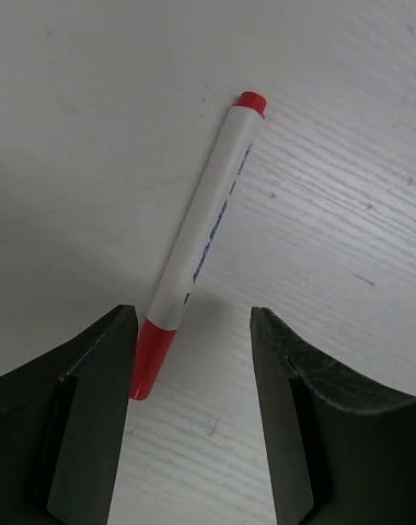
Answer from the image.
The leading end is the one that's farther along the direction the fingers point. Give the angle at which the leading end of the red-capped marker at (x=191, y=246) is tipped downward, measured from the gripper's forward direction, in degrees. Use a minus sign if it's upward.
-41

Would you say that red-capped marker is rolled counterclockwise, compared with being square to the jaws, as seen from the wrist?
No

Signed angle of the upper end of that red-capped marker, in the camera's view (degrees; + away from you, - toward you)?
0

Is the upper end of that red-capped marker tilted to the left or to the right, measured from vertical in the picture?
Right

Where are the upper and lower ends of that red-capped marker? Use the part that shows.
(x=253, y=92) and (x=131, y=398)

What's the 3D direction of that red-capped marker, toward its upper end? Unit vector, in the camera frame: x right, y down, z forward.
(0.37, -0.93, -0.02)

